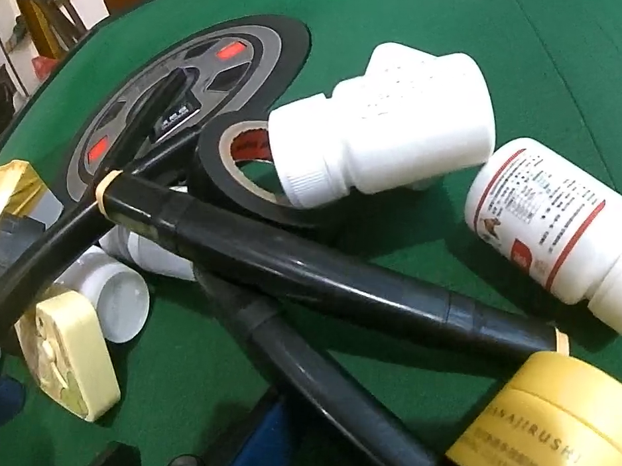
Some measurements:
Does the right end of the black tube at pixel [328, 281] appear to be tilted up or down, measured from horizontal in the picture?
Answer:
down
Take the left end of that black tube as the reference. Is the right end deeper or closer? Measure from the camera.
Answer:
closer
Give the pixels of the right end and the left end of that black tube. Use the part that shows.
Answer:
[565, 354] and [104, 191]
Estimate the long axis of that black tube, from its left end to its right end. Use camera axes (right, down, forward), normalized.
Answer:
x=0.93, y=0.32, z=-0.20
